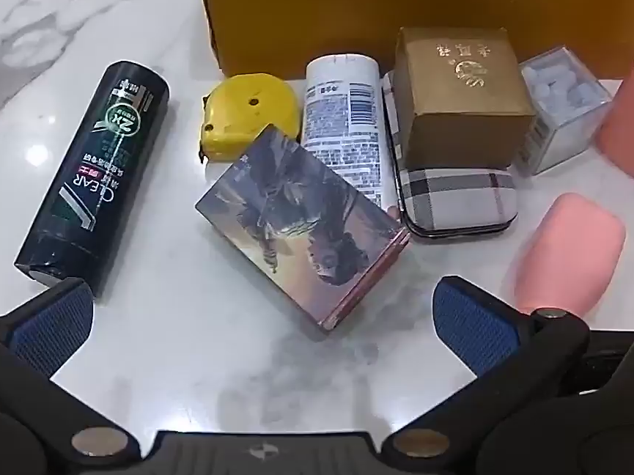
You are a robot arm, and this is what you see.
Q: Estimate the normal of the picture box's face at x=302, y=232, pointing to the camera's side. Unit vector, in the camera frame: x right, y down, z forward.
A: [-0.19, -0.24, -0.95]
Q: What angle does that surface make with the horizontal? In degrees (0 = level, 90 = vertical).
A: 16 deg
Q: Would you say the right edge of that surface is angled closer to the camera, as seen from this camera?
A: yes
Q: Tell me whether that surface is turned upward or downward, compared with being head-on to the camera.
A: up
